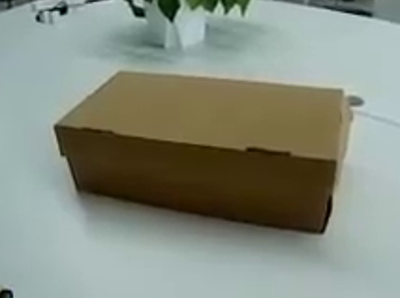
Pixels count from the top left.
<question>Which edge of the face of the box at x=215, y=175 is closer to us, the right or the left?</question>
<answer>The right edge</answer>
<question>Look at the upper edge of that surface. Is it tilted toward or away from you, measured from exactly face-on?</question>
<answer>Toward me</answer>
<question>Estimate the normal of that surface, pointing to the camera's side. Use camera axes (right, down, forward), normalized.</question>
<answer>(-0.33, 0.56, -0.76)</answer>
